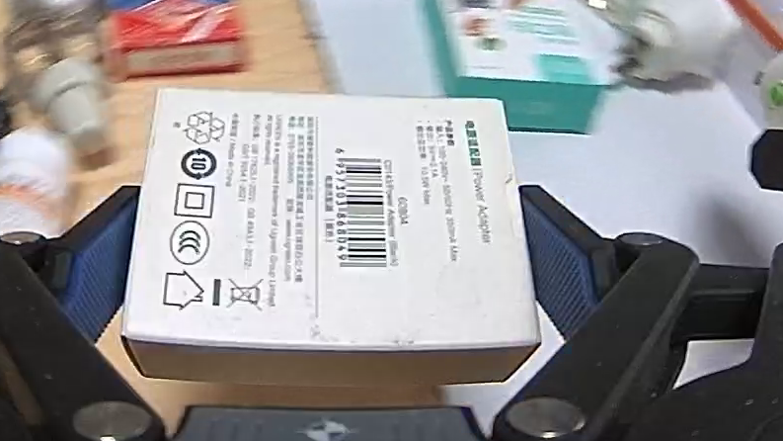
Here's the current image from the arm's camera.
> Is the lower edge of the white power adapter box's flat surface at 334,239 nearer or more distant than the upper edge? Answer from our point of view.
nearer
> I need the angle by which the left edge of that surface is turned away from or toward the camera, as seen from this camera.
4 deg toward
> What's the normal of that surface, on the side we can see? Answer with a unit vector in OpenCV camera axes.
x=0.11, y=-0.51, z=-0.85
